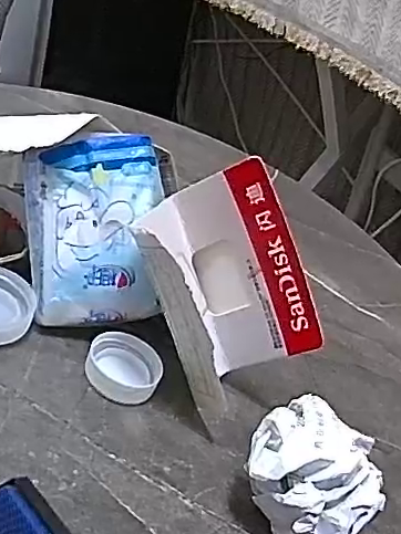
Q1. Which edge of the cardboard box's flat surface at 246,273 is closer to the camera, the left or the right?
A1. The right edge

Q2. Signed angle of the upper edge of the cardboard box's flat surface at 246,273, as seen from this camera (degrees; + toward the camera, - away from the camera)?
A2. 19

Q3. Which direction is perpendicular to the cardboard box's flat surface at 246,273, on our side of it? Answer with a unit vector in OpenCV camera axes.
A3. [-0.40, 0.30, -0.87]

